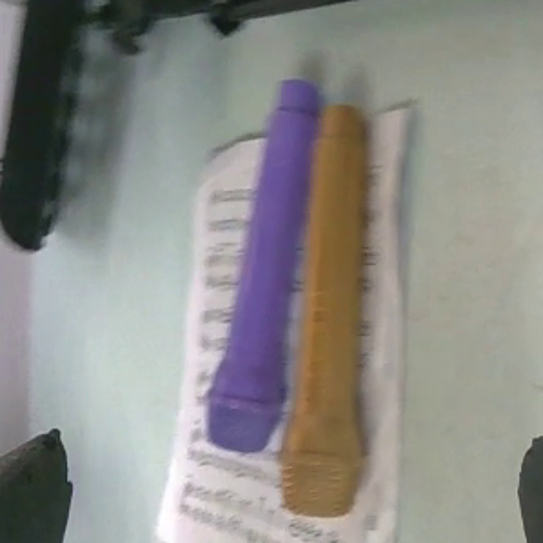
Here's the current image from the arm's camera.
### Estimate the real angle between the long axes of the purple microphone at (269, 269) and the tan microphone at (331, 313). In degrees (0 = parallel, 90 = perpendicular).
9°

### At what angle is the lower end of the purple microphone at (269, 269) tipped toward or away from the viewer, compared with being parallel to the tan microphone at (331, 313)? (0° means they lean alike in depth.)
7° away from the viewer

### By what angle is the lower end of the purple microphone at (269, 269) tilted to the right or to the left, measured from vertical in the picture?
9° to the left

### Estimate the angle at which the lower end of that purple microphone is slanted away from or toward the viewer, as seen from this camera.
6° toward the viewer

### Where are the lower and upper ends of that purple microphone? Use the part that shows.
(240, 451) and (299, 79)

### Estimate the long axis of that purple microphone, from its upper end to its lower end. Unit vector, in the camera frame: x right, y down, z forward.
[-0.16, 0.98, -0.09]

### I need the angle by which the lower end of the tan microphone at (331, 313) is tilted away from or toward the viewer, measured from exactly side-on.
11° toward the viewer

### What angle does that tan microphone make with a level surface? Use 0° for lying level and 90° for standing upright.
3°

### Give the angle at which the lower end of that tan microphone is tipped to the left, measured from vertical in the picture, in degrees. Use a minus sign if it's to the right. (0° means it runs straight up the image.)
3

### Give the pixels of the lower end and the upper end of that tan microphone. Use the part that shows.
(321, 517) and (341, 105)

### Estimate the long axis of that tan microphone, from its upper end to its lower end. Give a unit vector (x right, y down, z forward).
[-0.06, 0.97, -0.22]

